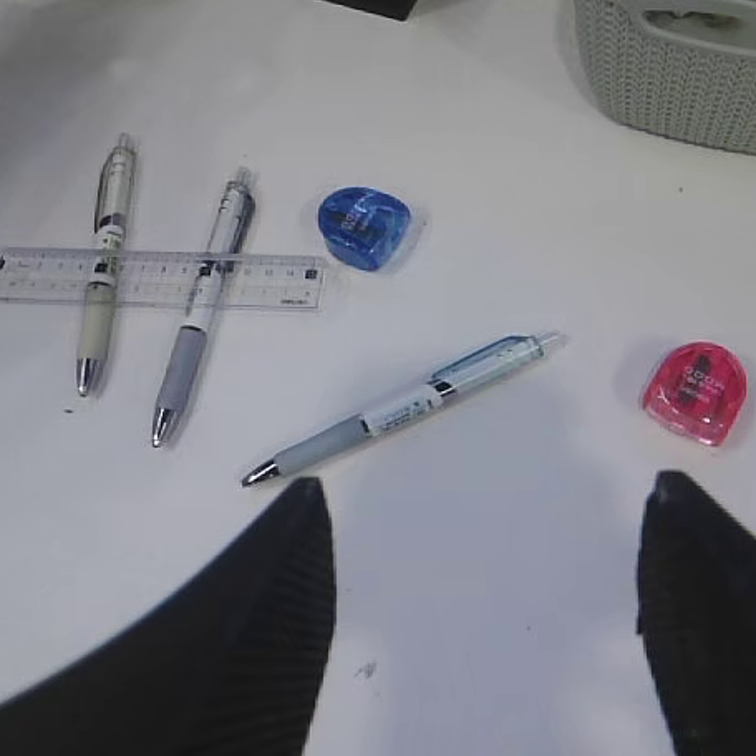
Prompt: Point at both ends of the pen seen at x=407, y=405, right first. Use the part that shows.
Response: x=559, y=329 and x=243, y=487

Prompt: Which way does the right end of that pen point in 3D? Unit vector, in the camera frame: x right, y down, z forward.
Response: (0.90, -0.44, 0.04)

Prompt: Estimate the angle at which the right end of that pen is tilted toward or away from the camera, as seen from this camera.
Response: 3° away from the camera

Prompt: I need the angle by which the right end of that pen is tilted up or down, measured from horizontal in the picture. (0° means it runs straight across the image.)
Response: 26° up

